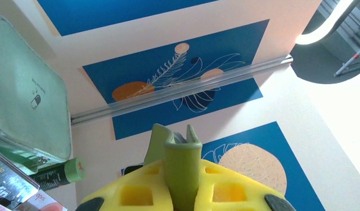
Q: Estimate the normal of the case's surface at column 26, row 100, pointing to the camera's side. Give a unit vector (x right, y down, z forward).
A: [0.96, -0.26, 0.11]
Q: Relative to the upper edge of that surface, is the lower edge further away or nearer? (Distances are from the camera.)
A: Nearer.
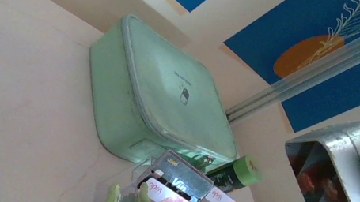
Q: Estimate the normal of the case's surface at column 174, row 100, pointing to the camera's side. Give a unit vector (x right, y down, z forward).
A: [0.78, -0.47, -0.42]
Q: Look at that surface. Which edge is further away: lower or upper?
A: The upper edge.
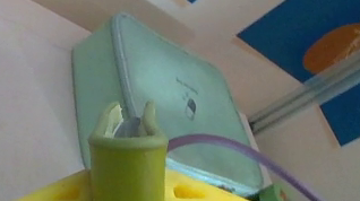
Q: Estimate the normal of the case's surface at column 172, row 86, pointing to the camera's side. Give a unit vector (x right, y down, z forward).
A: [0.76, -0.46, -0.46]
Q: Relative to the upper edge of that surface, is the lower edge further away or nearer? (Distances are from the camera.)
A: Nearer.
